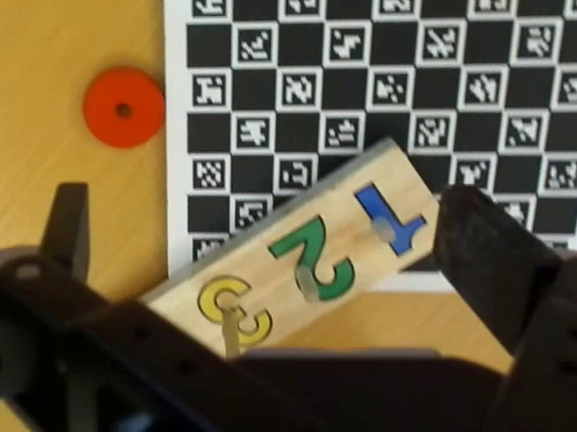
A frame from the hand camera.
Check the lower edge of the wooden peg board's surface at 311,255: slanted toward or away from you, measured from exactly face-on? Away
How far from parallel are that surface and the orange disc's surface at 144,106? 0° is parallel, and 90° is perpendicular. 3°
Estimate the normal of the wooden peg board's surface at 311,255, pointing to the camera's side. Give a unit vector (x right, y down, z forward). (0.16, 0.44, -0.88)
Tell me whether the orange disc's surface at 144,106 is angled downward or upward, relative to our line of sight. Down
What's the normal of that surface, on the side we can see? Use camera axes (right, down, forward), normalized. (0.20, 0.40, -0.89)
